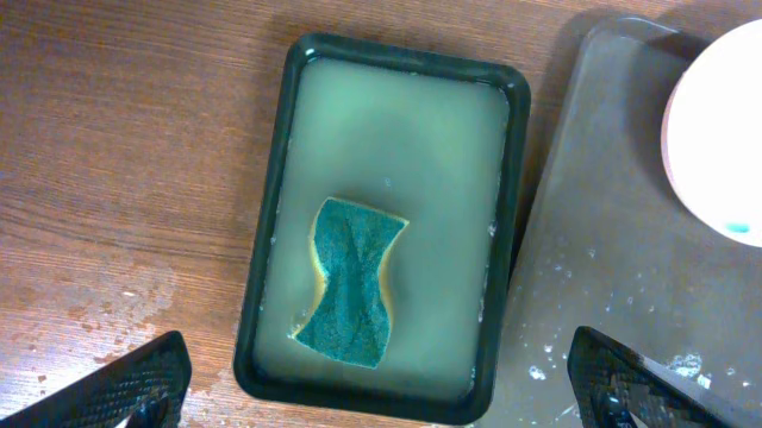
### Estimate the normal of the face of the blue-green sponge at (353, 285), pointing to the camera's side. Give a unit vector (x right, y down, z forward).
x=0.10, y=-0.11, z=-0.99

